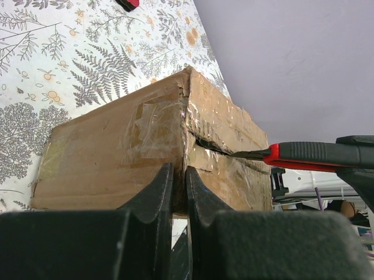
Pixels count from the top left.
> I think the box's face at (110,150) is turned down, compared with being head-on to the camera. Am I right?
No.
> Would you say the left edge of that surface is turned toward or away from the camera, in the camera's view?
Away.
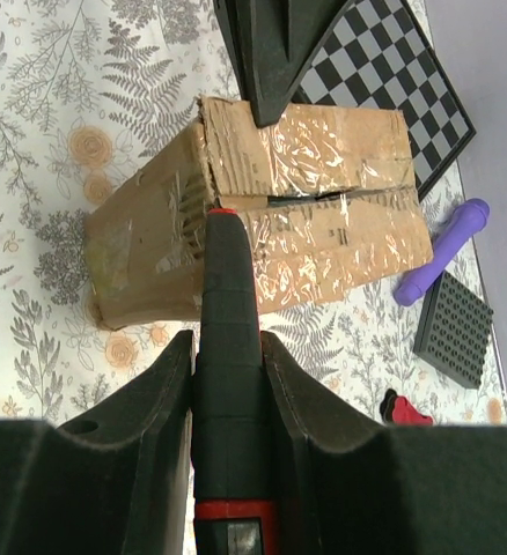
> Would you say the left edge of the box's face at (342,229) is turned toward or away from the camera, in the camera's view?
Toward.
